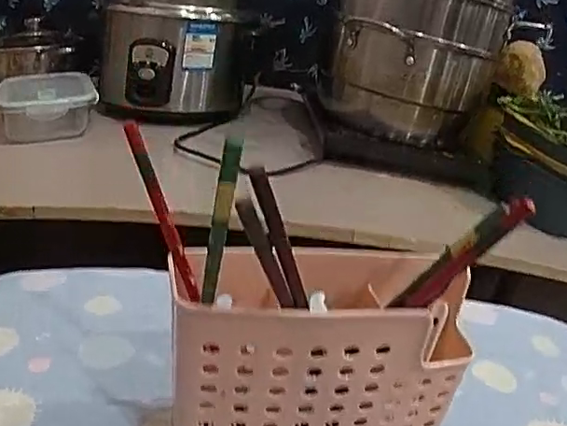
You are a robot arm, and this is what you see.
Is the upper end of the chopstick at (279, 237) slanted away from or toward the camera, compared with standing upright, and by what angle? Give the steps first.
Ends: upper (255, 166); lower (303, 309)
Axis, lower to upper (right, down, forward): [-0.26, -0.83, -0.49]
Up: [0.14, -0.90, -0.40]
Result: toward the camera by 9 degrees

